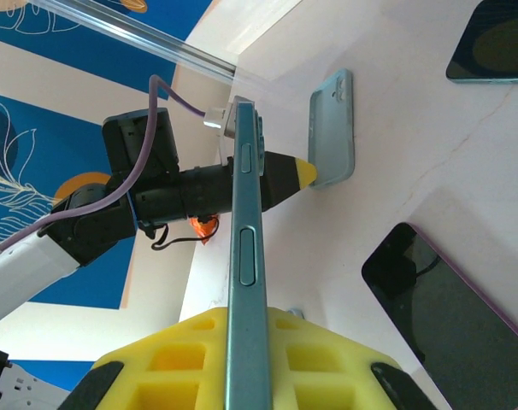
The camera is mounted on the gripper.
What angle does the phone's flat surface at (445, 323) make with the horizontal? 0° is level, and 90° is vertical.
2 deg

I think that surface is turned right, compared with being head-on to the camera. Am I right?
No

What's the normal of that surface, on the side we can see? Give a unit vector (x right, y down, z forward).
x=-0.85, y=-0.20, z=-0.48

